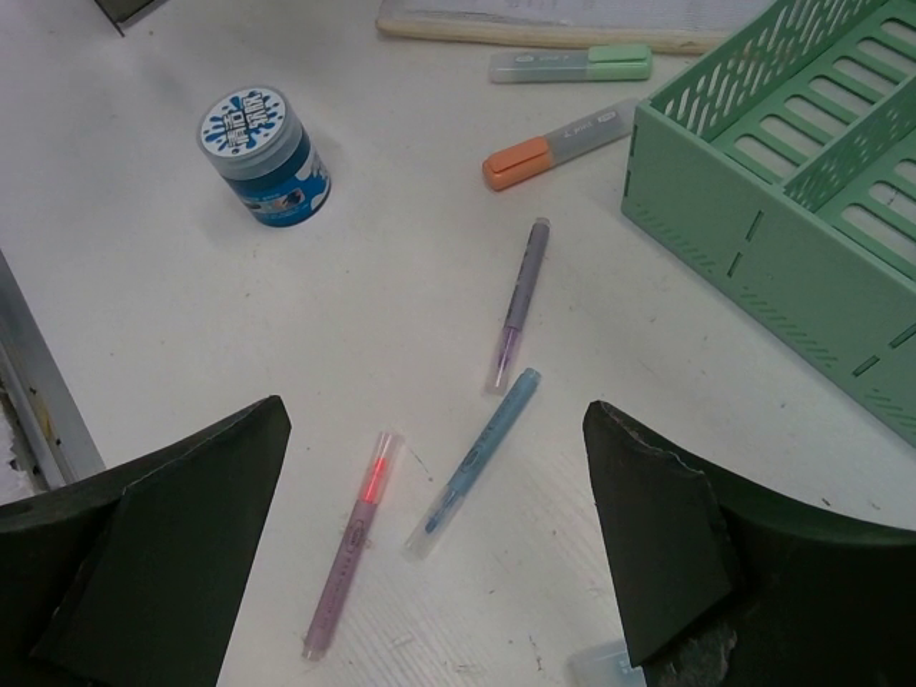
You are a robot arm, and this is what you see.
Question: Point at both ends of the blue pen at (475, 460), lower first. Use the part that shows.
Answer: (413, 555) and (534, 370)

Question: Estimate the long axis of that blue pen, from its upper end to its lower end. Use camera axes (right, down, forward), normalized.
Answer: x=-0.56, y=0.80, z=-0.23

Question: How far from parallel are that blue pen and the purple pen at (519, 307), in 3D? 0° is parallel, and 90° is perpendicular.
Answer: 17 degrees.

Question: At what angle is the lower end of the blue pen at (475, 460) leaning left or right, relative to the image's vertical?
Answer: Left by 33 degrees.

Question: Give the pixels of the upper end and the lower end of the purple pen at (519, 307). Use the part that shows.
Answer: (545, 218) and (493, 393)

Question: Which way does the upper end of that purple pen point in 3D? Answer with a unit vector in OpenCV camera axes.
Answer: x=0.29, y=-0.90, z=0.32

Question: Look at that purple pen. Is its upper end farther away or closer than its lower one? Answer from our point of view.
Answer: Farther away.

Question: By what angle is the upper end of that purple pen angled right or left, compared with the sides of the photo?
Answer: Right by 16 degrees.

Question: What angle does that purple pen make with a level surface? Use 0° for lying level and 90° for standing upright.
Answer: 2 degrees.

